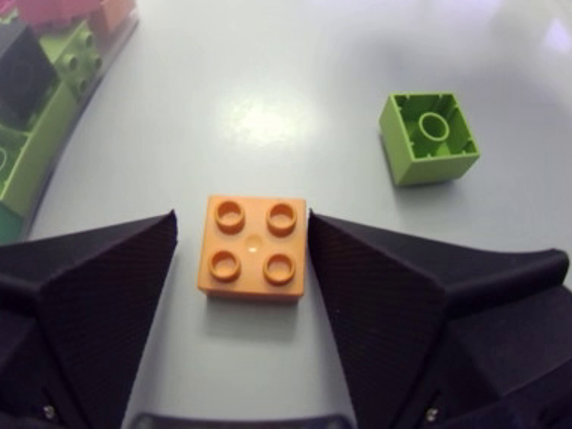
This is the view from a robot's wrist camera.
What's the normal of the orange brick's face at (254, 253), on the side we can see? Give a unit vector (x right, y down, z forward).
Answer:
(0.05, -0.33, -0.94)
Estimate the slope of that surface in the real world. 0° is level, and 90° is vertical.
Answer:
2°.
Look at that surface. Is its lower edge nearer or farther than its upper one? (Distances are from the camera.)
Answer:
Nearer.
